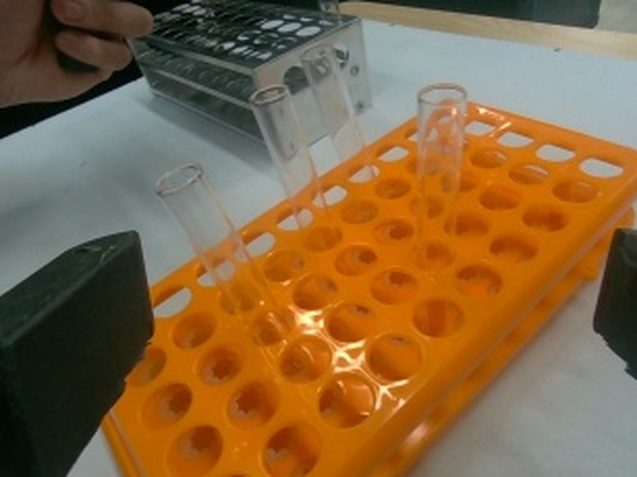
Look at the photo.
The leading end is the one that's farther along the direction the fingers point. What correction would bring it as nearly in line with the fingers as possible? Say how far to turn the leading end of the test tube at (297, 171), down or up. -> Turn it up by 63°
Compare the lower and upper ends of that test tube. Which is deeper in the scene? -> The lower end
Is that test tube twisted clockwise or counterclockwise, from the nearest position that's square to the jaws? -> Counterclockwise
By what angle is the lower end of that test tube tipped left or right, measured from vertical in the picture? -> Right by 21°
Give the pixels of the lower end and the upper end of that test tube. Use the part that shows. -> (326, 249) and (265, 87)
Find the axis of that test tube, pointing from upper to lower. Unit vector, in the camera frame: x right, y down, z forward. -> x=0.27, y=0.70, z=0.66
